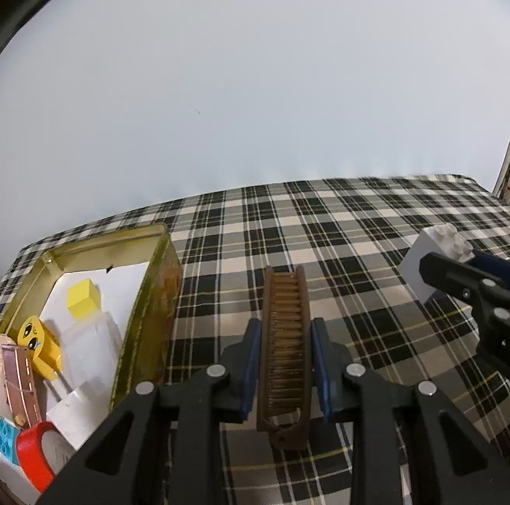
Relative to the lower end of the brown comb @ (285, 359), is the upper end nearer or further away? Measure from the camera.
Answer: further away
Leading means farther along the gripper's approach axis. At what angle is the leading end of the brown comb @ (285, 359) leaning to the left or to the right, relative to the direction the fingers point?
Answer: right by 3°
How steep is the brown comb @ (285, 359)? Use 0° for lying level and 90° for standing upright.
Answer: 11°
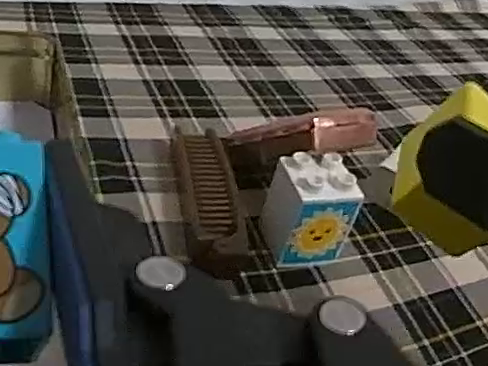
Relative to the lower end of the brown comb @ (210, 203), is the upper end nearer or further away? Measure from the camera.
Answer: further away
